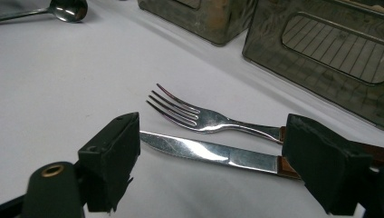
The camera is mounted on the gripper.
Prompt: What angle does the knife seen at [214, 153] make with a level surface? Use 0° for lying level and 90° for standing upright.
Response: 1 degree

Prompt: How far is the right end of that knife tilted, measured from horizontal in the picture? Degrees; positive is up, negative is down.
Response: -11

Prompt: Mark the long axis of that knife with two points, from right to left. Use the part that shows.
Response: [300, 169] and [138, 138]

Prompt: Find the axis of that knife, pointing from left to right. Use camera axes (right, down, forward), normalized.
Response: [0.98, 0.16, -0.12]

